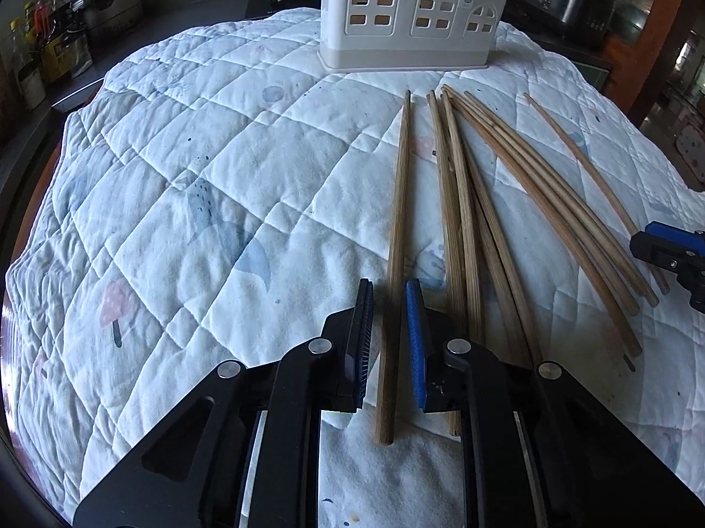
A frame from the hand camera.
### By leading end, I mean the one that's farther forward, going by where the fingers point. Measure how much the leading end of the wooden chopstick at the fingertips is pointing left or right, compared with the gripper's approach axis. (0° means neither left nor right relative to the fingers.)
5 deg right.

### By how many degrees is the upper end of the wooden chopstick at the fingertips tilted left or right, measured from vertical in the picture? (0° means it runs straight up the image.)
4 deg right.

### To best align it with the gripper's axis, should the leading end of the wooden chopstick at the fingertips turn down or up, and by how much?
Turn it 36 deg down.

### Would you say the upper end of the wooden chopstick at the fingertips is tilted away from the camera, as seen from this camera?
Yes.

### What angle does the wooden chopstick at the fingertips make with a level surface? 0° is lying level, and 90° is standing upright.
1 deg.

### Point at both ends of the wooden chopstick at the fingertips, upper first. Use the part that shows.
[407, 90] and [382, 444]

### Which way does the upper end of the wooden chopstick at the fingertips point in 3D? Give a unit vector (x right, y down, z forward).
(0.14, -0.87, 0.47)

